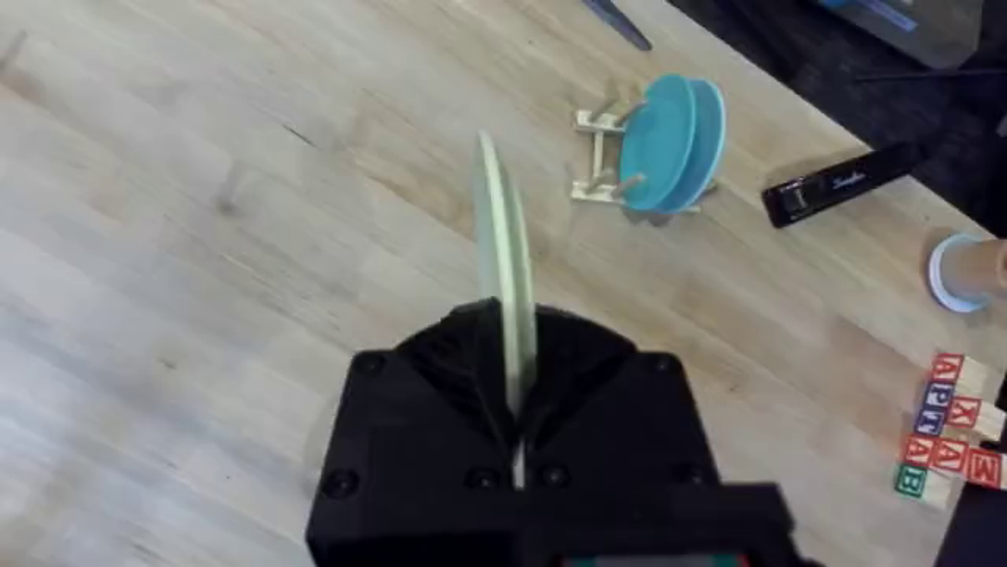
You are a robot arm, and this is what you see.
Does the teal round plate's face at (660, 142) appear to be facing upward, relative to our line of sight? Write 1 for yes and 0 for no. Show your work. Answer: Normal (right, down, forward): x=-0.94, y=-0.13, z=-0.31
Result: 1
